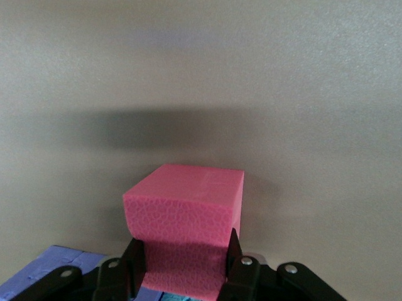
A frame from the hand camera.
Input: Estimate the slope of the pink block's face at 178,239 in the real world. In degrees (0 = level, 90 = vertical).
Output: 2 degrees
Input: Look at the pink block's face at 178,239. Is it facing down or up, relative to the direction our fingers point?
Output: Down
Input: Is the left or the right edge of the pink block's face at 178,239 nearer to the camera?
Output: The right edge
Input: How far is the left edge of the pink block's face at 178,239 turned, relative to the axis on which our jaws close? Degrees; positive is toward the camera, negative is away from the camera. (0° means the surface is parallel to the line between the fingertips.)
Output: -14
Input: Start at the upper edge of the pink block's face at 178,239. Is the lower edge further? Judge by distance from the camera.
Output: Yes
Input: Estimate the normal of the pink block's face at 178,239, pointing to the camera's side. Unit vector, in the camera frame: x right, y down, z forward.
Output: (-0.23, 0.28, -0.93)
